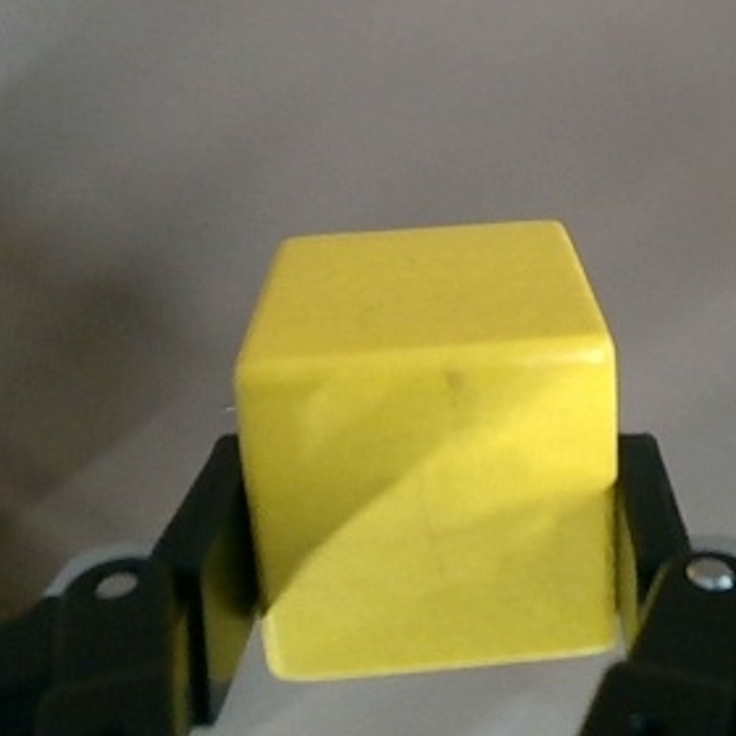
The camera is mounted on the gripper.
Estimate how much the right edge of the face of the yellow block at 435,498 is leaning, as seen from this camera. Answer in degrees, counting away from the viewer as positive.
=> 0
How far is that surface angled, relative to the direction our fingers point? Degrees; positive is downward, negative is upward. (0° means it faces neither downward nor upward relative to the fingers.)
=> 5
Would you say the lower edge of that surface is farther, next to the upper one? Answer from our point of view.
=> yes
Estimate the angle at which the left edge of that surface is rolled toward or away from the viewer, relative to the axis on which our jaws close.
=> 3 deg toward the viewer
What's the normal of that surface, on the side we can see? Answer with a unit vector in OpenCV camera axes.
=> (-0.07, 0.44, -0.89)
